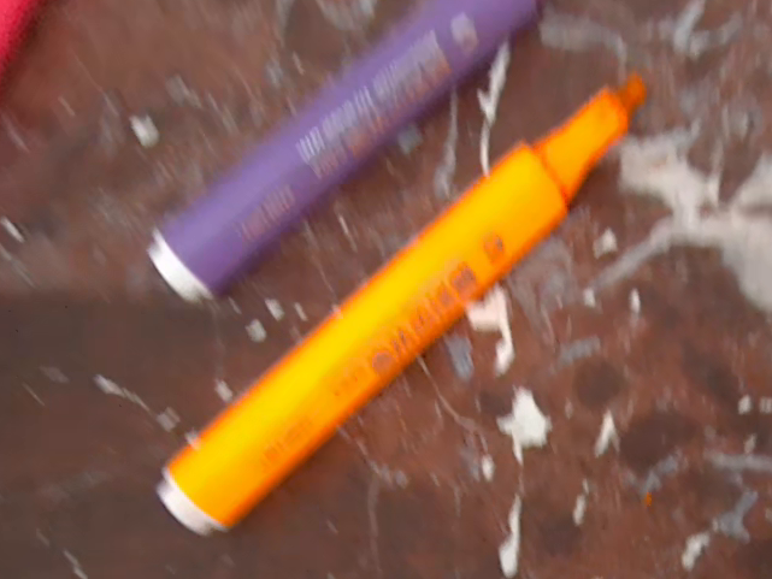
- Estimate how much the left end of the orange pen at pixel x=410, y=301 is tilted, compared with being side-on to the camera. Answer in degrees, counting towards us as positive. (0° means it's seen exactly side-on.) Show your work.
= Ends: left x=176, y=517; right x=644, y=86
Axis, right to left (right, down, forward): (-0.75, 0.65, 0.04)
Result: -2
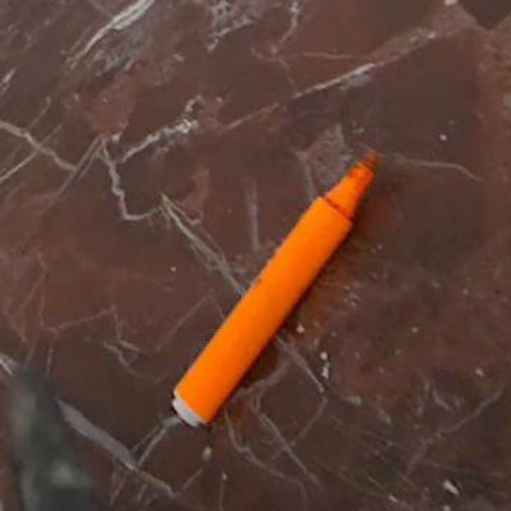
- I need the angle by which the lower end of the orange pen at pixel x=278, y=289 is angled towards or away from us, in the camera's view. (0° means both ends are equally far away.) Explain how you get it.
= Ends: lower x=182, y=420; upper x=372, y=161
Axis, upper to lower (right, down, forward): (-0.63, 0.77, 0.09)
Result: 6° away from us
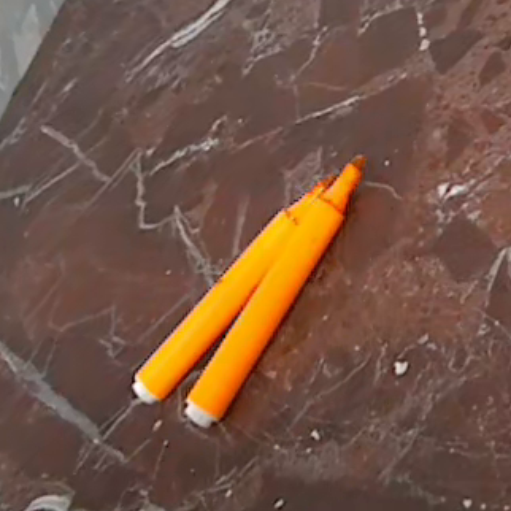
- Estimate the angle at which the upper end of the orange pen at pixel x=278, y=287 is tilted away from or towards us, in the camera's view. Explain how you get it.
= Ends: upper x=356, y=157; lower x=195, y=425
Axis, lower to upper (right, down, forward): (0.54, -0.84, 0.09)
Result: 5° away from us
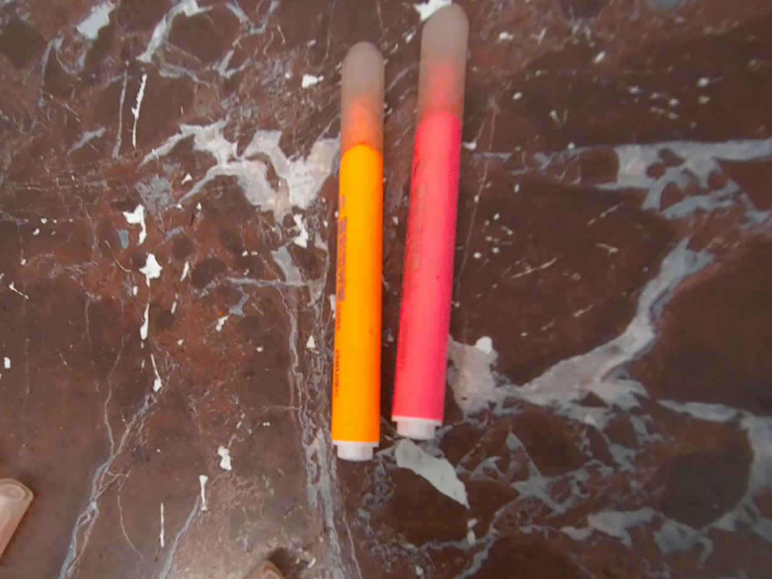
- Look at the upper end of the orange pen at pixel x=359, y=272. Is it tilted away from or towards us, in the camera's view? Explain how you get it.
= Ends: upper x=365, y=42; lower x=353, y=460
Axis, lower to upper (right, down, forward): (0.00, -0.95, 0.30)
Result: away from us
